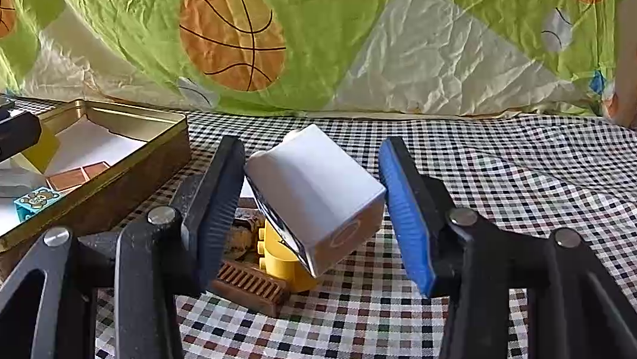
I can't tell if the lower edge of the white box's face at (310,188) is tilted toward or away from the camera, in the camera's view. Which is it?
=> toward
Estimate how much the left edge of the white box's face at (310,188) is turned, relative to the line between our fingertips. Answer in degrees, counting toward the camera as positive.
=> -6
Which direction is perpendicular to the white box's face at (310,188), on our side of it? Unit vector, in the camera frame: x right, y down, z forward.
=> [-0.08, -0.45, -0.89]
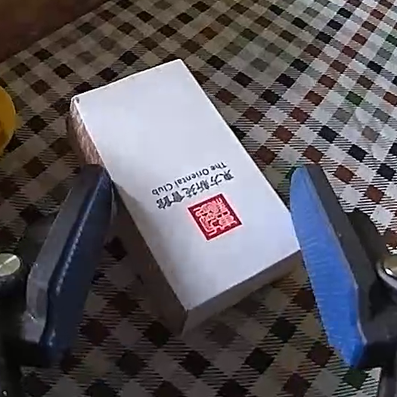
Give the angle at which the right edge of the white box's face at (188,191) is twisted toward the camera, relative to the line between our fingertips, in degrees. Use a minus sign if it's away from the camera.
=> -6
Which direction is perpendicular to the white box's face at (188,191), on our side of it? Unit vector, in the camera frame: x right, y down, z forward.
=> [0.10, -0.42, -0.90]
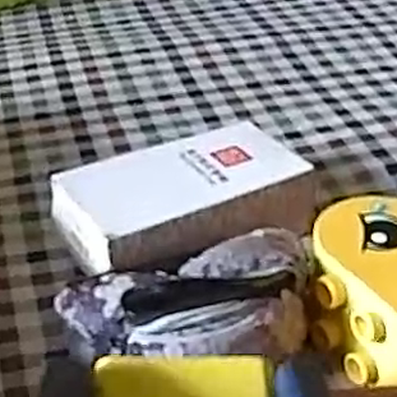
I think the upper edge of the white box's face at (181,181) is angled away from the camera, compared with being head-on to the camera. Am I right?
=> yes
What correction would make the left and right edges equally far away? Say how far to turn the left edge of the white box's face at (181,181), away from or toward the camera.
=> turn it 2° toward the camera
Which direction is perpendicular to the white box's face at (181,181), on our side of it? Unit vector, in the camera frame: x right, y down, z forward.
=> [-0.01, -0.82, -0.57]
